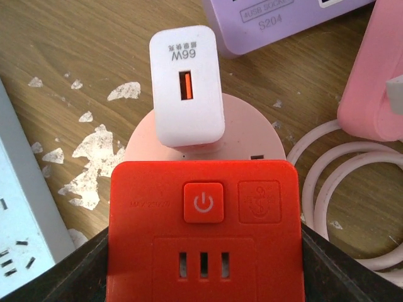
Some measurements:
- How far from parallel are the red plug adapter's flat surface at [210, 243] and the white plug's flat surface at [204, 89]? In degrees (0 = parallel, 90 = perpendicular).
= 5°
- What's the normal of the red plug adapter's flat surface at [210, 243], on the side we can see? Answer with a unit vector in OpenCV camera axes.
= (-0.03, -0.14, -0.99)
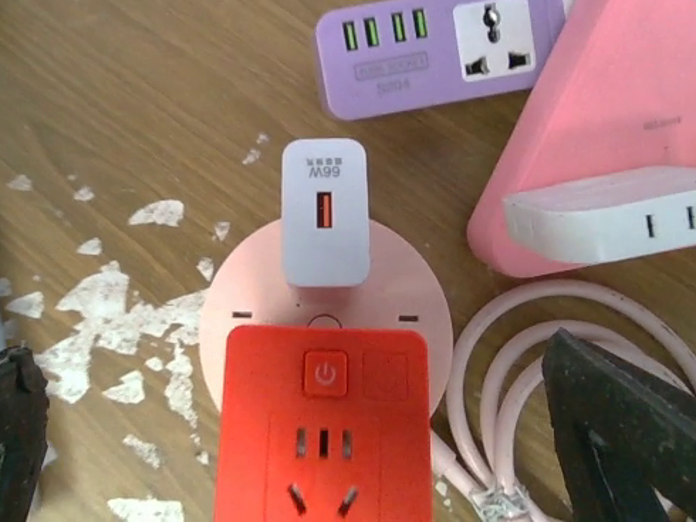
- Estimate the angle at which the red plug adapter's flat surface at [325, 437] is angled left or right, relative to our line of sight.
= 0°
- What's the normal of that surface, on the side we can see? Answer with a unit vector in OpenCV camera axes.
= (0.04, -0.17, -0.98)
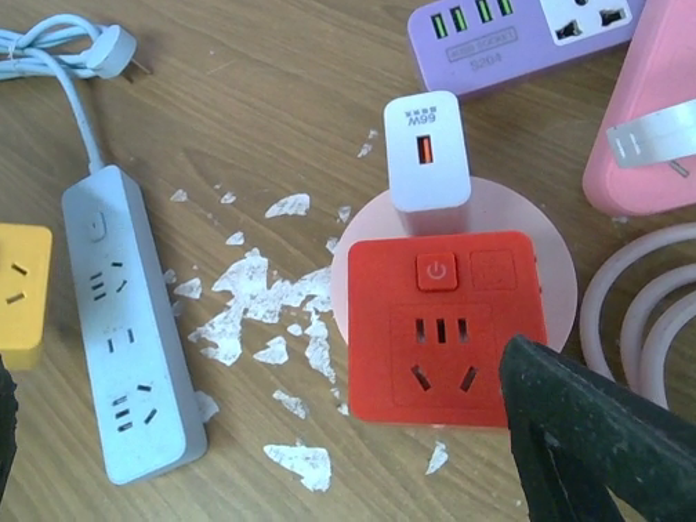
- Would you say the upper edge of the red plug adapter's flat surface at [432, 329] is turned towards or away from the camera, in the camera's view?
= away from the camera
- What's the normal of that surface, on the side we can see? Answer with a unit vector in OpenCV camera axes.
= (-0.21, -0.29, -0.93)
